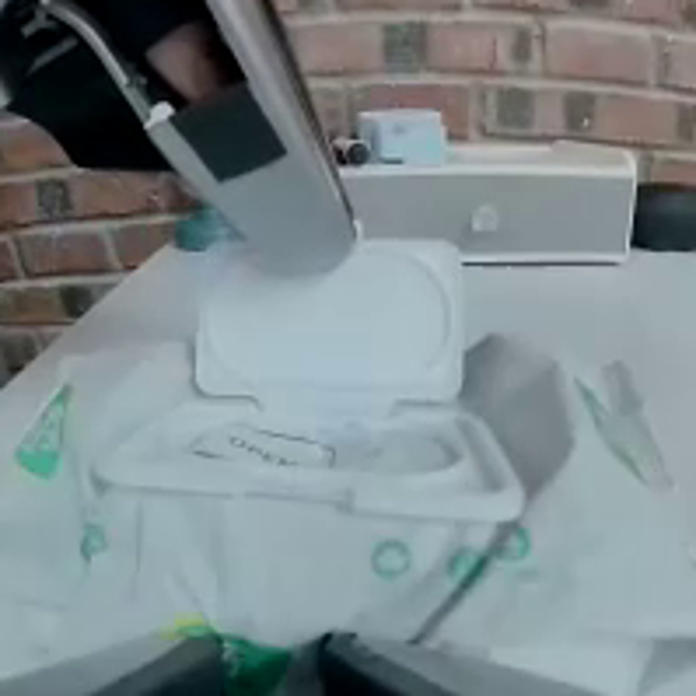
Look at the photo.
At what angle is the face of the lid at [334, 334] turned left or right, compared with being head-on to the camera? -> 2° right
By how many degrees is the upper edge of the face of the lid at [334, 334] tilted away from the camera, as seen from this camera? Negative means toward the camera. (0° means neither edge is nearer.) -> 0
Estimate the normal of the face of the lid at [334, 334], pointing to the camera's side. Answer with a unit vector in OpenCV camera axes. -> x=0.06, y=0.02, z=-1.00
